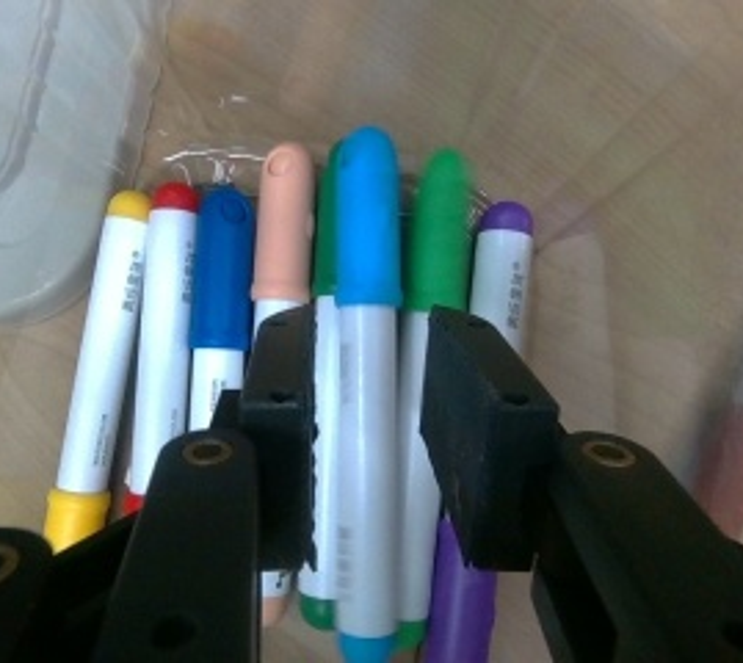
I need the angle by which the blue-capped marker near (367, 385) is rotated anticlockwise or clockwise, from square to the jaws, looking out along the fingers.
clockwise by 1 degree
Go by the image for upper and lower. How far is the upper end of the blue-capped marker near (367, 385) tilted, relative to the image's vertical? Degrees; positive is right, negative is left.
1
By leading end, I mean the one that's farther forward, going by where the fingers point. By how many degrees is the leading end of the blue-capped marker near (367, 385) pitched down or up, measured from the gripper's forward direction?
up by 69 degrees
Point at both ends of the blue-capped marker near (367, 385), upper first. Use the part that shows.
(371, 128) and (363, 662)
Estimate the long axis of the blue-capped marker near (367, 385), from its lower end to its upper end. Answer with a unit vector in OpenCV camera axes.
[0.02, -1.00, 0.05]
